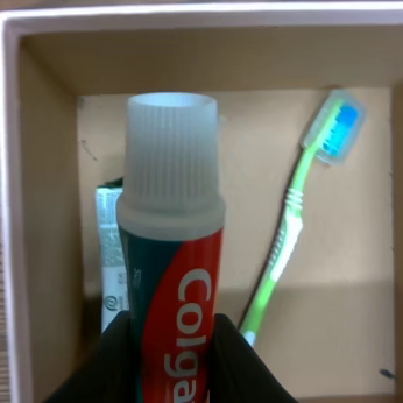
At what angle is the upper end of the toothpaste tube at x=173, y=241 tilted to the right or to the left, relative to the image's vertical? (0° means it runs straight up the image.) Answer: Right by 1 deg.
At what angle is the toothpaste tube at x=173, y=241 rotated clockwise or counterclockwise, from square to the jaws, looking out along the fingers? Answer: CW by 1 deg.
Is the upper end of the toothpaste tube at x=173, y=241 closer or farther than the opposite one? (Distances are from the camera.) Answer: Closer.
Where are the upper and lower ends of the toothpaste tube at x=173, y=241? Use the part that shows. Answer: x=177, y=93 and x=169, y=402
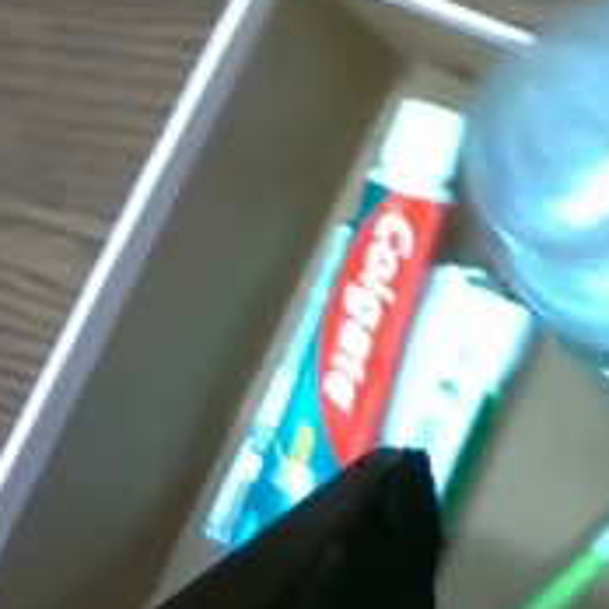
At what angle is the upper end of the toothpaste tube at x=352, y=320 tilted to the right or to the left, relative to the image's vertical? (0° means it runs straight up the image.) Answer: Right by 23 deg.
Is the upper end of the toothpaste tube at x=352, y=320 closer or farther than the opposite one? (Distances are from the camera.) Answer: Closer.
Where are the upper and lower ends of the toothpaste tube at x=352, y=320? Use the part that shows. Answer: x=444, y=110 and x=251, y=553
